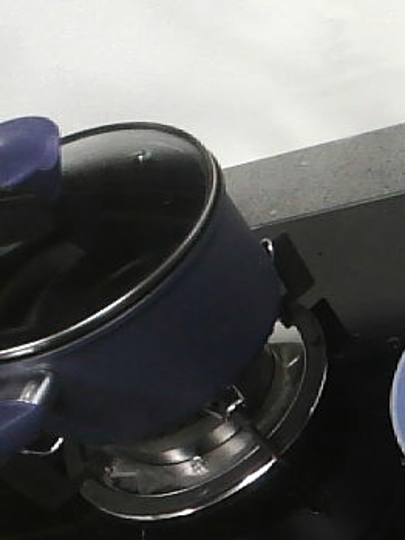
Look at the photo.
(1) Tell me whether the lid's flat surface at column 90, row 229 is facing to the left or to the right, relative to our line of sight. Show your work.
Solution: Normal (right, down, forward): [-0.37, -0.68, -0.64]
Result: to the left
